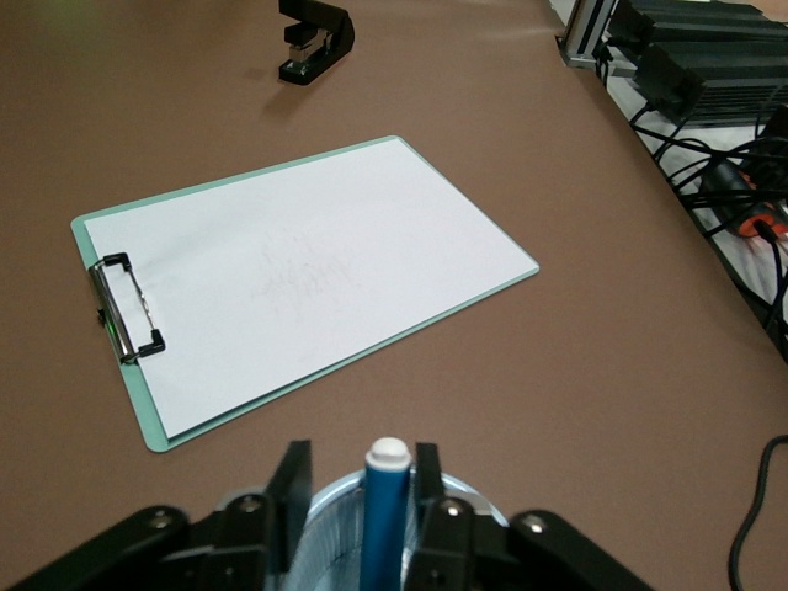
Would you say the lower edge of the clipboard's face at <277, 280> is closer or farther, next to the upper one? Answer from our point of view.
Closer.

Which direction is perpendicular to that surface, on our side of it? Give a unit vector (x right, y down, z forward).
[0.11, -0.66, -0.74]

